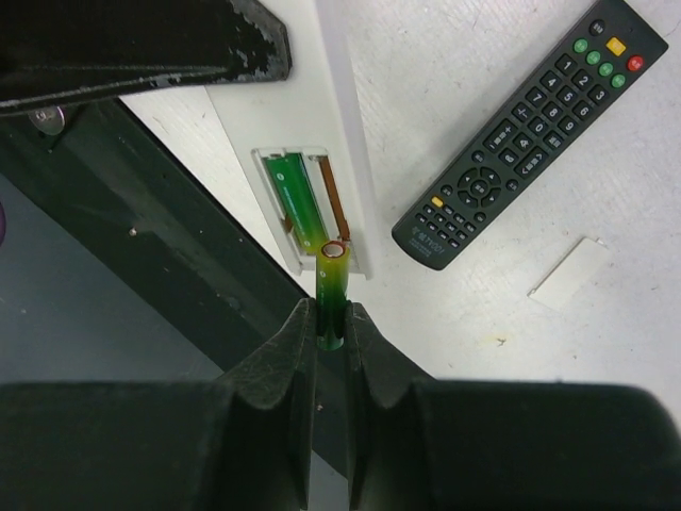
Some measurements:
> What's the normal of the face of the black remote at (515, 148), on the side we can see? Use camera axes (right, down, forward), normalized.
x=-0.15, y=0.43, z=-0.89
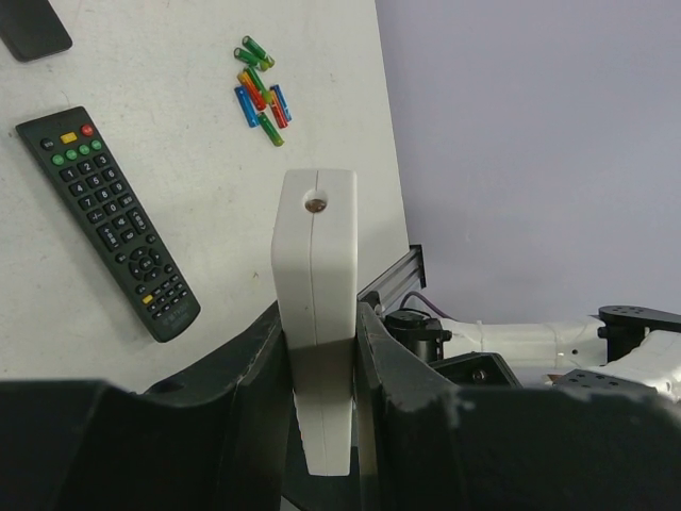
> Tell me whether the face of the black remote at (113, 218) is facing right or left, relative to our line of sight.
Right.
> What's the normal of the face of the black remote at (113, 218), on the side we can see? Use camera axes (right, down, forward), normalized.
x=0.82, y=-0.06, z=-0.57
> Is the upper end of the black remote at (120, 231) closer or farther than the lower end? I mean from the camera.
Closer.
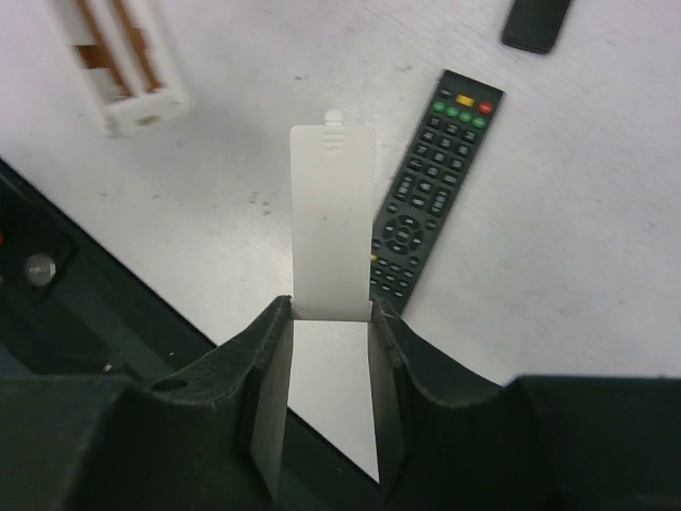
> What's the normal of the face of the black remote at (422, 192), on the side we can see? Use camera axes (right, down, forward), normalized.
x=-0.18, y=-0.03, z=-0.98
